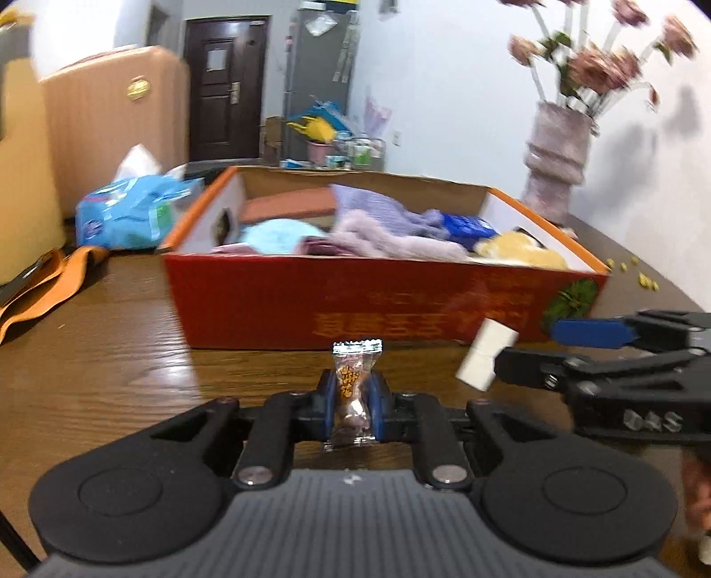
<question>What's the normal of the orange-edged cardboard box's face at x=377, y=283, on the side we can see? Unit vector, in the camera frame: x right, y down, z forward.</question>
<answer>(0.14, 0.56, -0.81)</answer>
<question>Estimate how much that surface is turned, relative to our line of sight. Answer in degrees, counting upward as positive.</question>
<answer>-34</answer>
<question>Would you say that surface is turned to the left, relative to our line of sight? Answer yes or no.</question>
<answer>no</answer>
